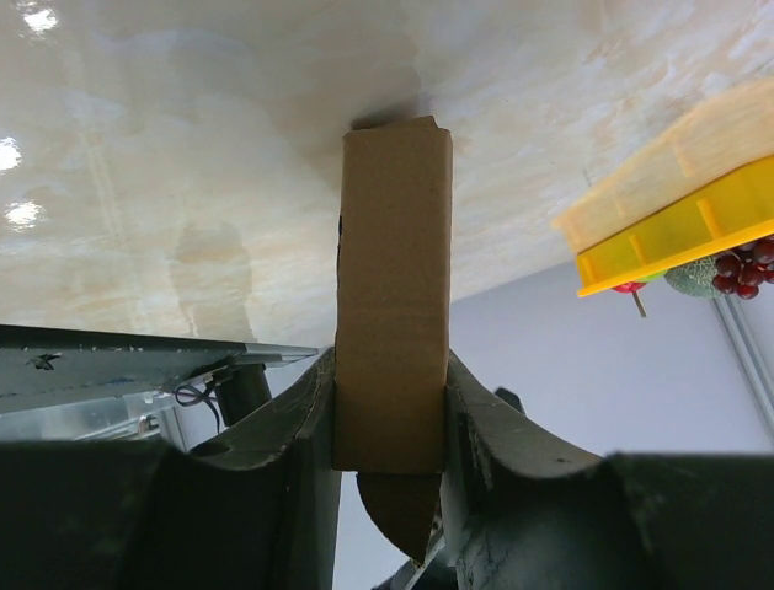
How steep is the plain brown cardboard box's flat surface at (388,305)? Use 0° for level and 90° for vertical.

80 degrees

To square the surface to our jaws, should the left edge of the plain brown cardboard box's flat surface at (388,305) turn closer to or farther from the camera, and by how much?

turn it closer to the camera by 1 degree

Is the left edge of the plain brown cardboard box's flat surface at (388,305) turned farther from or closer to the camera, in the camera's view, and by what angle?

farther from the camera by 2 degrees

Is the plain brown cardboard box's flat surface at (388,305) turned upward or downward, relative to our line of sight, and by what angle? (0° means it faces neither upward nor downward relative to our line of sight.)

downward by 4 degrees

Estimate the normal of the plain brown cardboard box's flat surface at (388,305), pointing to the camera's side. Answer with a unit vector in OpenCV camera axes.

[-0.03, 0.05, -1.00]

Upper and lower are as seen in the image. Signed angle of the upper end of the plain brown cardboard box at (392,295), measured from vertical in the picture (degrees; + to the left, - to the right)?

-1

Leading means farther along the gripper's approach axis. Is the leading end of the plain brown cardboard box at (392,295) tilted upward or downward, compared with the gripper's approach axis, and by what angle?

upward by 43 degrees

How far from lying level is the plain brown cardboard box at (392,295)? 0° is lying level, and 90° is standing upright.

67 degrees

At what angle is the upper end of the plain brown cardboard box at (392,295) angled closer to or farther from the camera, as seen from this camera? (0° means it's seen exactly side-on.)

closer to the camera by 3 degrees

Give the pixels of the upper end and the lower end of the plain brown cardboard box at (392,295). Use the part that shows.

(396,116) and (389,473)

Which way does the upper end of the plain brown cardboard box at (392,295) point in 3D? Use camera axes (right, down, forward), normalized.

[0.02, -1.00, -0.05]

